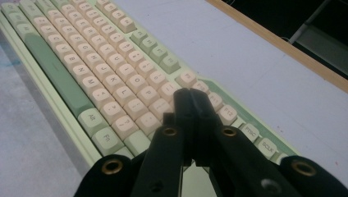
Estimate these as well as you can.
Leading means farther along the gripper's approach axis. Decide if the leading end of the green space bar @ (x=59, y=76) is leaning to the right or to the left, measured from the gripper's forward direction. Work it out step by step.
Ends: upper (x=28, y=34); lower (x=85, y=112)
Axis, lower to upper (right, down, forward): x=-0.67, y=-0.66, z=0.32
Fingers: x=-0.01, y=-0.31, z=0.95
Result: to the left
